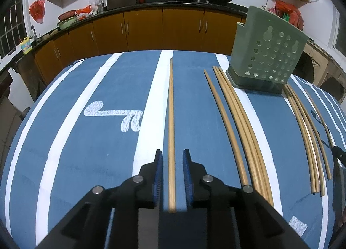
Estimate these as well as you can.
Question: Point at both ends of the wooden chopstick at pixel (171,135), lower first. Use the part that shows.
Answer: (172,212) and (171,58)

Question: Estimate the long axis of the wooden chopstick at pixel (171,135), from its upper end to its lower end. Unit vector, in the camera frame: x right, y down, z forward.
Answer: (0.01, 0.79, -0.61)

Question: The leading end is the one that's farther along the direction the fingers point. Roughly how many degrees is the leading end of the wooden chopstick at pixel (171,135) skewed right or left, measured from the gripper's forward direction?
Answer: 1 degree left

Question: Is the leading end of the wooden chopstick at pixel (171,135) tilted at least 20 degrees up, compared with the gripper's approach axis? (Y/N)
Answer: Y

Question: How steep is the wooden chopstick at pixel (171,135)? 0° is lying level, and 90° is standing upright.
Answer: 0 degrees

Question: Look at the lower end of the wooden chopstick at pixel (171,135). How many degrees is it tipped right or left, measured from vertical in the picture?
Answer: 0 degrees

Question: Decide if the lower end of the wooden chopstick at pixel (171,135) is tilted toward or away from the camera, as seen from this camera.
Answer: toward

